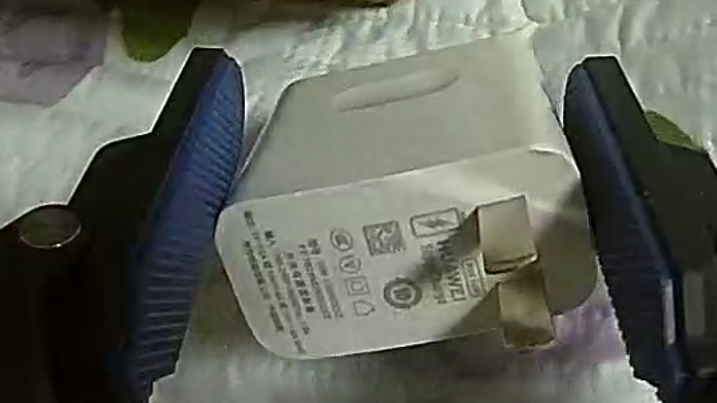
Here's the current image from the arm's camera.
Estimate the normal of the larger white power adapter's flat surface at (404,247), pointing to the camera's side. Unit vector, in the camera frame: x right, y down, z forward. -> x=-0.14, y=0.35, z=-0.93
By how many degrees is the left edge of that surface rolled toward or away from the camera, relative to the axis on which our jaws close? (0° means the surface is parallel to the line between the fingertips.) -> away by 5 deg
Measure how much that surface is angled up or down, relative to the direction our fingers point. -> up by 18 deg
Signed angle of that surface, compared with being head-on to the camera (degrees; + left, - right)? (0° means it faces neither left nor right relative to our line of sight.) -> 5
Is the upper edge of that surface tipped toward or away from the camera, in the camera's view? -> toward
